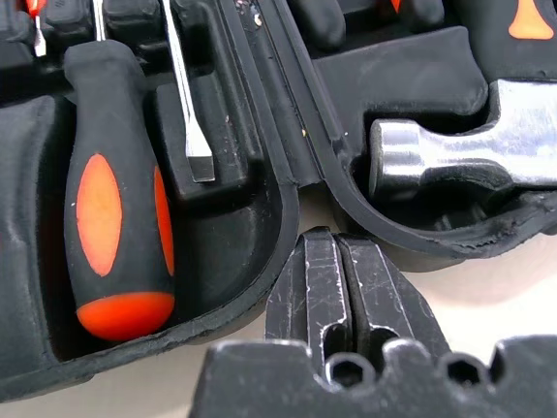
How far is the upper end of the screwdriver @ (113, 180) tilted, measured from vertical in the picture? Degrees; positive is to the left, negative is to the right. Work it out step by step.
Ends: upper (99, 0); lower (126, 340)
Result: 4

